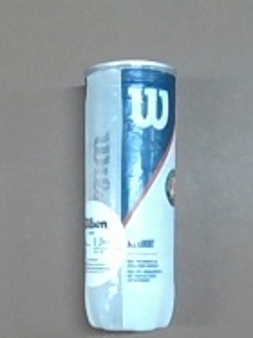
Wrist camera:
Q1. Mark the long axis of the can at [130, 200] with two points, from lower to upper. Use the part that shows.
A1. [127, 330] and [133, 60]

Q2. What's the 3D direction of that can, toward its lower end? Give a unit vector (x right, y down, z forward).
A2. [-0.02, 1.00, -0.05]

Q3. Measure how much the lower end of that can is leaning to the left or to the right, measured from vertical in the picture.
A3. 1° to the left.

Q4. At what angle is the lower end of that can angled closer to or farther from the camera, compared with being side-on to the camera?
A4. 1° closer to the camera.

